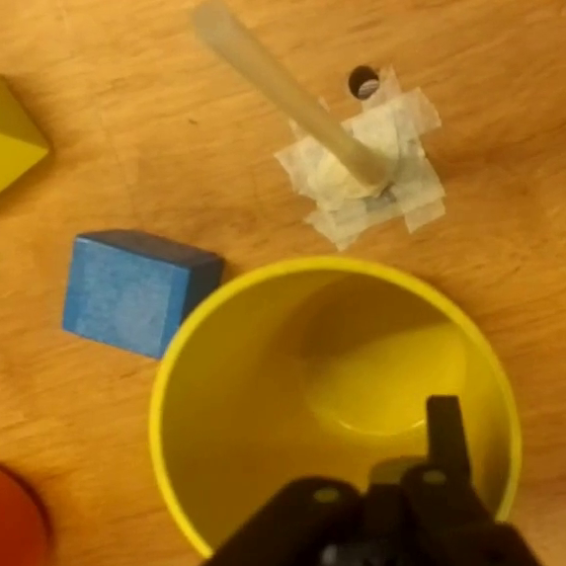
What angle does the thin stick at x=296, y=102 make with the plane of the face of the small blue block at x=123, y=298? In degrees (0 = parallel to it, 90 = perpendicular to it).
75 deg

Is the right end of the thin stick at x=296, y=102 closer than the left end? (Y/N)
N

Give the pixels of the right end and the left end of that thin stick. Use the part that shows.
x=387, y=186 and x=194, y=8

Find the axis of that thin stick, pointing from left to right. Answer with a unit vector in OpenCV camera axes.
(0.39, 0.11, 0.91)

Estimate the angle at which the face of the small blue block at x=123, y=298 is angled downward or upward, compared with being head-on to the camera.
8 deg down

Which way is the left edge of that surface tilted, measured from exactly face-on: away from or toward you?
Away

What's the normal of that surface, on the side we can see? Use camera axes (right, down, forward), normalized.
(-0.25, 0.10, -0.96)

